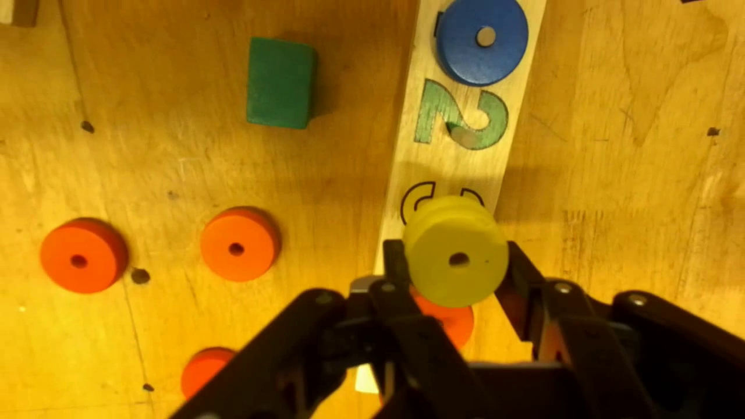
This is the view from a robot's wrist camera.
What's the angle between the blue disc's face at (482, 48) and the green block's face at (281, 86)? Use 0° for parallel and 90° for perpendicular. 6°
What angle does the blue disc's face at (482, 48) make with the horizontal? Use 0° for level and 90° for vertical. 6°
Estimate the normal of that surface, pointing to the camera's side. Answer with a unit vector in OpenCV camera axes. (-0.04, 0.33, -0.94)
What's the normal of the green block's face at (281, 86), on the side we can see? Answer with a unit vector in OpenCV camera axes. (0.06, 0.31, -0.95)
